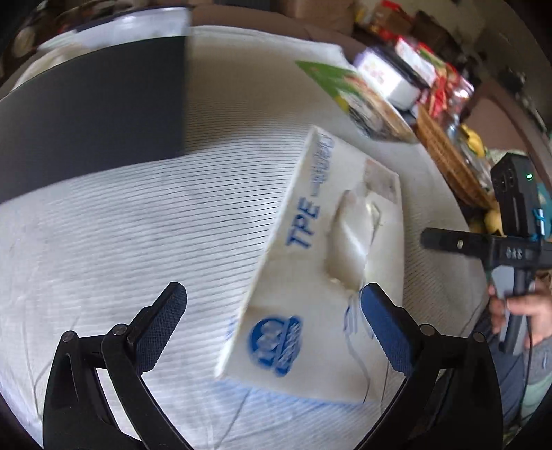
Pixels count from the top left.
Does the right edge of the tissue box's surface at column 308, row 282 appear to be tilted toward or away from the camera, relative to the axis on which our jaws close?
Away.

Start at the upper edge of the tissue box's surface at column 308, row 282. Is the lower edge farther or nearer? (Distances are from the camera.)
Nearer.

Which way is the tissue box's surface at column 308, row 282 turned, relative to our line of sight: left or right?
Right.

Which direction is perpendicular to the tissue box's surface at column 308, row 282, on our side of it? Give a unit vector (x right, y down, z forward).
(0.31, -0.44, -0.84)

